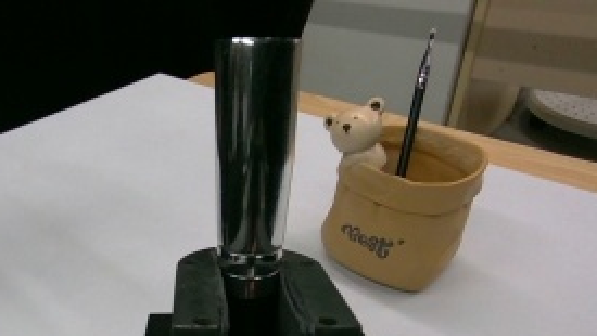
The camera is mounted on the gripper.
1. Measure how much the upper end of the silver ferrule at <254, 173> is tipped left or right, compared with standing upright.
4 deg right
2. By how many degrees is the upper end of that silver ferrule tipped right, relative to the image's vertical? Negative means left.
3
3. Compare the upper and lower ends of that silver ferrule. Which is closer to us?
The upper end
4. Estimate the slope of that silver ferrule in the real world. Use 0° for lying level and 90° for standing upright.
73 deg
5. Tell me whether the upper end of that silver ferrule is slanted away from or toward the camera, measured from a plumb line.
Away from the camera
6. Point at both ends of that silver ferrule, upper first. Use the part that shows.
<261, 38> and <248, 296>
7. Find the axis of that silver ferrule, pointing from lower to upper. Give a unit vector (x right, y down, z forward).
[0.07, -0.98, -0.20]
